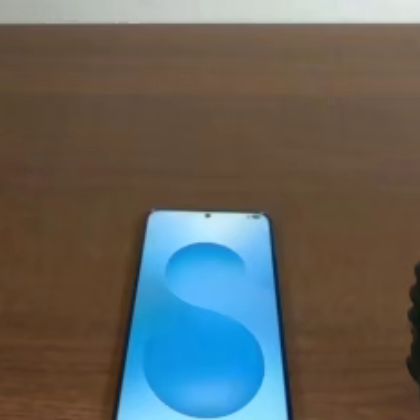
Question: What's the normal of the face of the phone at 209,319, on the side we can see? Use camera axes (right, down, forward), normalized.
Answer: [0.00, -0.75, -0.66]

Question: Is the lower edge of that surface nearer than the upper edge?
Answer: Yes.

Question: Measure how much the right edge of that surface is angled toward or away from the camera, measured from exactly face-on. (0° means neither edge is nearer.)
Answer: 0 degrees.

